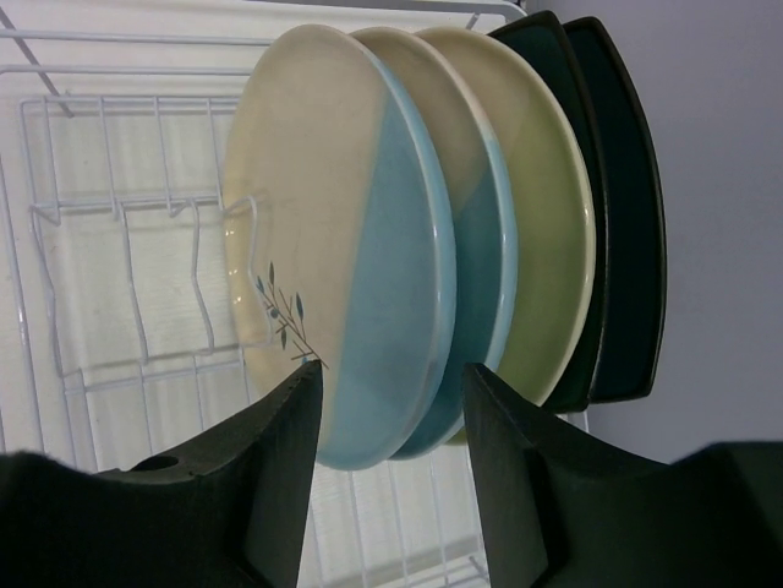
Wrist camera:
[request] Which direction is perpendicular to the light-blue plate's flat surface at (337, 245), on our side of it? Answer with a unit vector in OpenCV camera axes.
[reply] (-0.79, 0.12, -0.60)
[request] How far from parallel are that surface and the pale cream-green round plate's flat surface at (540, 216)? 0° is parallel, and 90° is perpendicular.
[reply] 3 deg
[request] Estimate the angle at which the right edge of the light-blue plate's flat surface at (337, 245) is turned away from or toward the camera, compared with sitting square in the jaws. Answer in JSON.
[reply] {"direction": "toward", "degrees": 52}
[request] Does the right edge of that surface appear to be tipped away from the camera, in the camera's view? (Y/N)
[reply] N
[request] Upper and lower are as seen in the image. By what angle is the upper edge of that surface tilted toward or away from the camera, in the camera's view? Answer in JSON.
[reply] {"direction": "toward", "degrees": 7}
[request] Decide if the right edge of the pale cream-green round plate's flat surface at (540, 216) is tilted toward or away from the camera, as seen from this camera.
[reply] toward
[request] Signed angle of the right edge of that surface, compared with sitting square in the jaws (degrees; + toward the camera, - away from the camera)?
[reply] 49
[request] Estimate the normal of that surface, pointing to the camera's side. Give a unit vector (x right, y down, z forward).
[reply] (-0.77, 0.10, -0.64)
